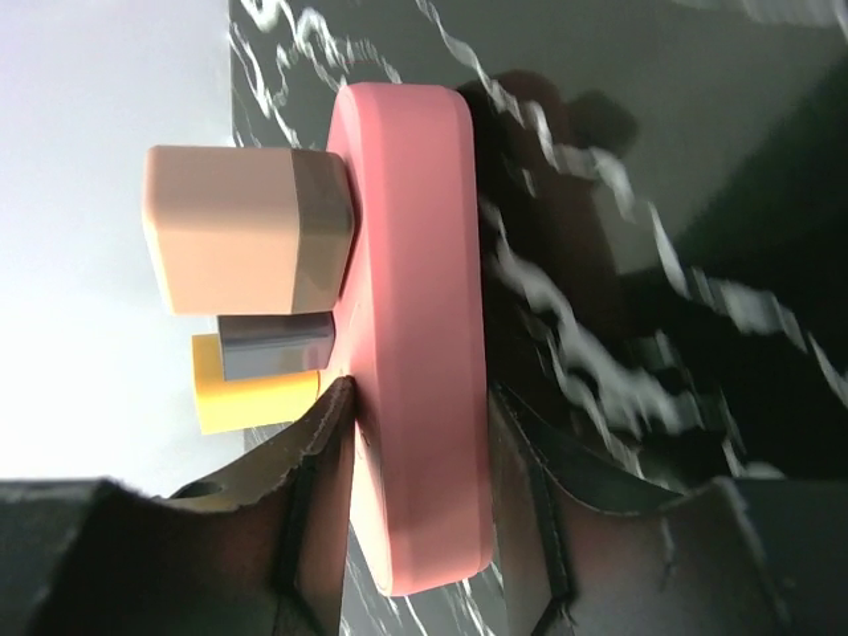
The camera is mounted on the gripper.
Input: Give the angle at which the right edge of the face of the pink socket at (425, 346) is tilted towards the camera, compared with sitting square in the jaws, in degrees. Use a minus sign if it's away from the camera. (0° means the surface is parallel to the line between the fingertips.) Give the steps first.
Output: Normal (right, down, forward): (0.24, 0.05, -0.97)
Line between the fingertips: (1.00, -0.01, -0.01)
Result: -15
